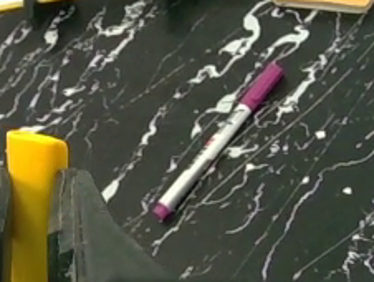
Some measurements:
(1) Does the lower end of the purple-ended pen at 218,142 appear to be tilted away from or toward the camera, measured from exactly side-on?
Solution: toward
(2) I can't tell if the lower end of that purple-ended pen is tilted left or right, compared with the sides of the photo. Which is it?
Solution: left
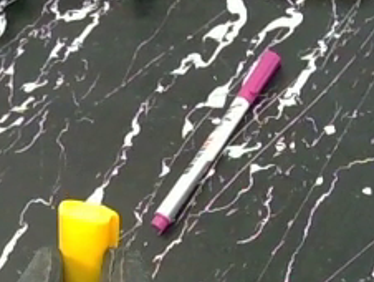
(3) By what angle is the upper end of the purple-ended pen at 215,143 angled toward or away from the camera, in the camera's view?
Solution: 24 degrees away
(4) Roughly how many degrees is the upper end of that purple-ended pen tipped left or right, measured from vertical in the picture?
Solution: 34 degrees right
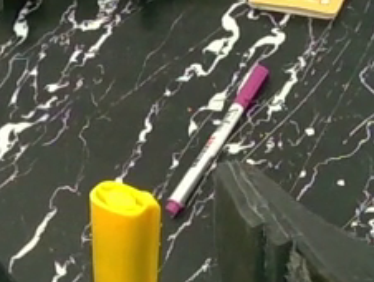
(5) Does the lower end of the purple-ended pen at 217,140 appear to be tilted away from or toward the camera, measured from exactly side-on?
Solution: toward
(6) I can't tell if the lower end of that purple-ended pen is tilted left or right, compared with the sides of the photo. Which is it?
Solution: left
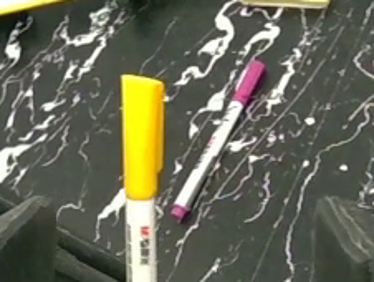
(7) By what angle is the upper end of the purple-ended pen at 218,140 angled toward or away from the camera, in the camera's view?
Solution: 25 degrees away
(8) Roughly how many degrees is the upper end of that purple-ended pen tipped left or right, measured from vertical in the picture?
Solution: 29 degrees right
